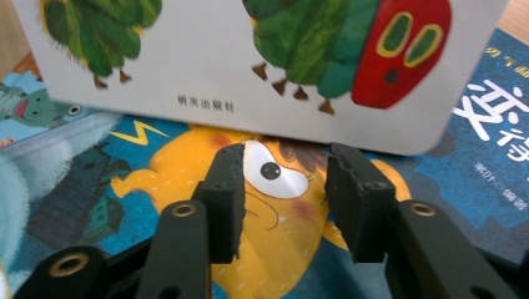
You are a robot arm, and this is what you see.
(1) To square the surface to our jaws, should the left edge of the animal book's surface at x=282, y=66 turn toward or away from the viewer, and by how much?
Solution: Turn it toward the viewer by 9 degrees
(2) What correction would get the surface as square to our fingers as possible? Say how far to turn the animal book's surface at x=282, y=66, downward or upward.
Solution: Turn it up by 13 degrees
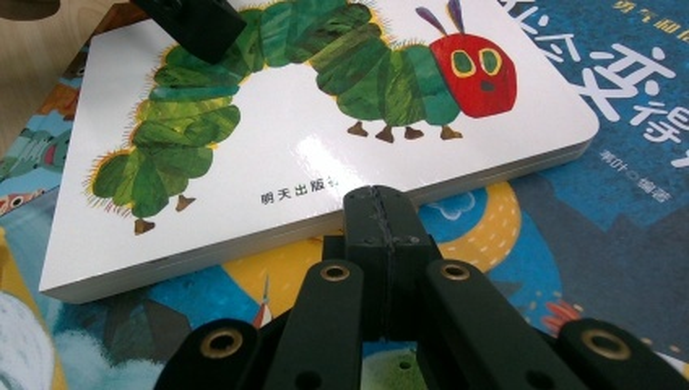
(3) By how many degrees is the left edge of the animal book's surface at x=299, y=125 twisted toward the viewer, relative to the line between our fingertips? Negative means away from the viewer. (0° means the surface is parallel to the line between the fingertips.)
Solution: -7
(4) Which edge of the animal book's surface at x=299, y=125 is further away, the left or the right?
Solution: Left
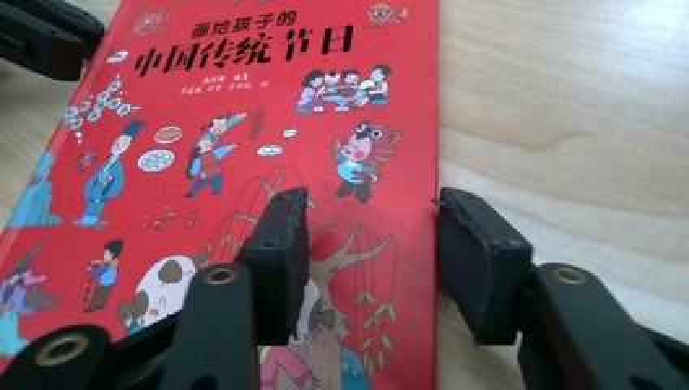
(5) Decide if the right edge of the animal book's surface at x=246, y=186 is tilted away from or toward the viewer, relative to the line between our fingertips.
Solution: Toward
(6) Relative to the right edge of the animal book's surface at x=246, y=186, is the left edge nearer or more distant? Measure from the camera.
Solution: More distant
